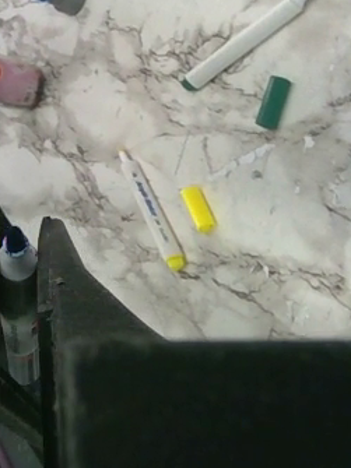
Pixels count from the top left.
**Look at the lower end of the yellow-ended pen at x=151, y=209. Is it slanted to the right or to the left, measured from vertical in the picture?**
right

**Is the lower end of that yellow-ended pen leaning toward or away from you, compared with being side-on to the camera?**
toward

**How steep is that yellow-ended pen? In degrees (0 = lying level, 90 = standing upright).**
0°

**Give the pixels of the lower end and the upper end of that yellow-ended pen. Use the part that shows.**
x=181, y=271 and x=122, y=149

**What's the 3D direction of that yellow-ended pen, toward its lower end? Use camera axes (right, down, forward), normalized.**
x=0.38, y=0.79, z=-0.49

